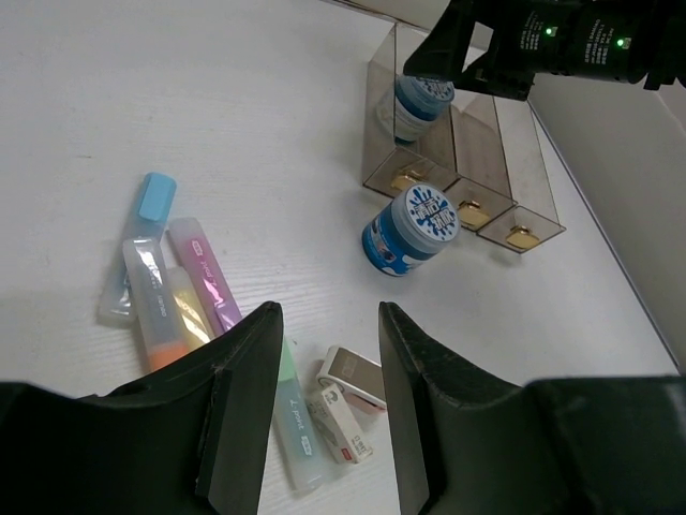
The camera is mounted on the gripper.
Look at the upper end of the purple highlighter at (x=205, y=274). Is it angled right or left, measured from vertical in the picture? left
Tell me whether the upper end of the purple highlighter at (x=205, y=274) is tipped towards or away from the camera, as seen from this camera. away from the camera
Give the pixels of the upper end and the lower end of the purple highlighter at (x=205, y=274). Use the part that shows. (x=179, y=218) and (x=231, y=329)
